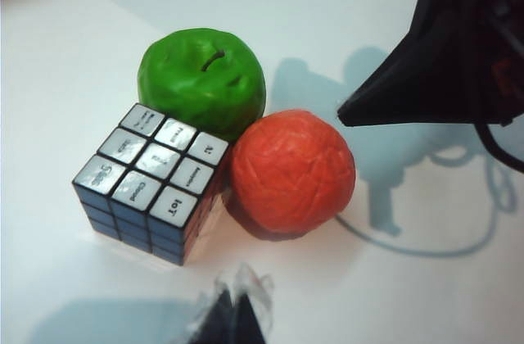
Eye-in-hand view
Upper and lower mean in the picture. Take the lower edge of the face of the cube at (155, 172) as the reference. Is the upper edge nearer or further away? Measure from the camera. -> Further away.
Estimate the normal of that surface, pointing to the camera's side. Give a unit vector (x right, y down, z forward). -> x=0.18, y=-0.49, z=-0.85
